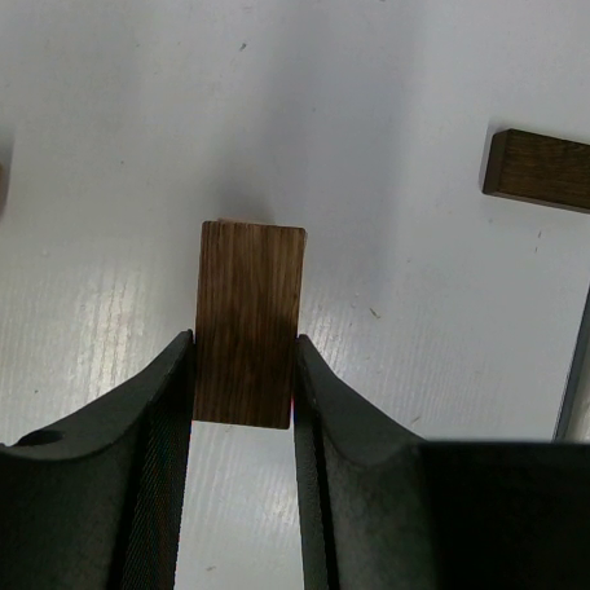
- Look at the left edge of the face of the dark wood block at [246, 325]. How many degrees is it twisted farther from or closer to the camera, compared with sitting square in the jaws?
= 2 degrees closer.
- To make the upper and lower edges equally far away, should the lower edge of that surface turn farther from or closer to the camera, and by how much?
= Turn it 8 degrees closer to the camera.
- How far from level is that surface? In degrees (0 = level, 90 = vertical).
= 5 degrees.
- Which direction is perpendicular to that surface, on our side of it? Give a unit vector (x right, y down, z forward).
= (0.08, 0.08, -0.99)
